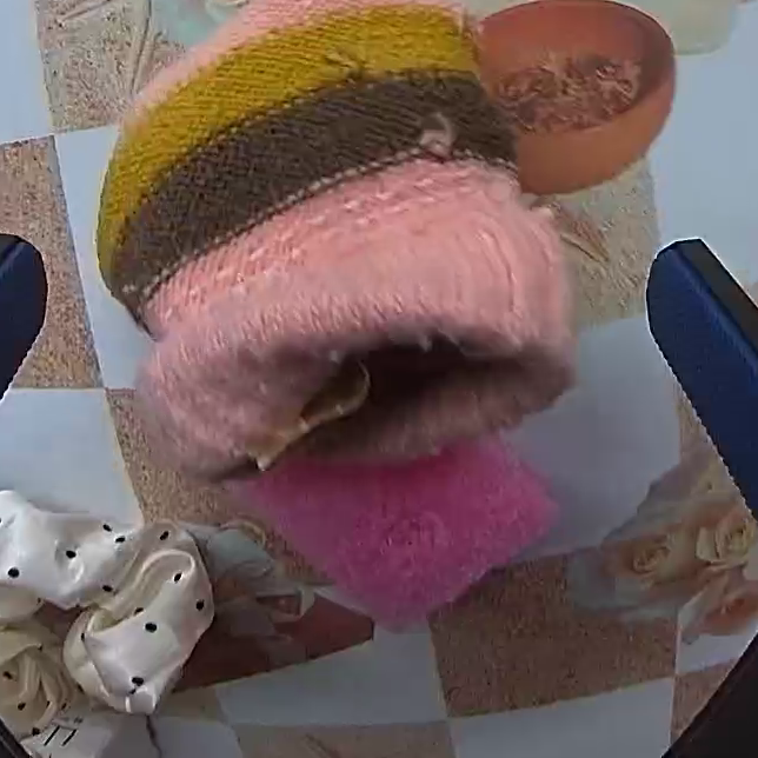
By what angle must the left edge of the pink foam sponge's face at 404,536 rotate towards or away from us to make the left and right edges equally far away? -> turn it 4° away from us
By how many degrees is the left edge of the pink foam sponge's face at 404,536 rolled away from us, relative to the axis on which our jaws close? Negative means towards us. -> 2
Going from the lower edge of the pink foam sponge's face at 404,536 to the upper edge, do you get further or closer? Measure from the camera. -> closer
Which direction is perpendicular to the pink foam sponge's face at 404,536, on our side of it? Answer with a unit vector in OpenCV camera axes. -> x=0.02, y=0.37, z=-0.93
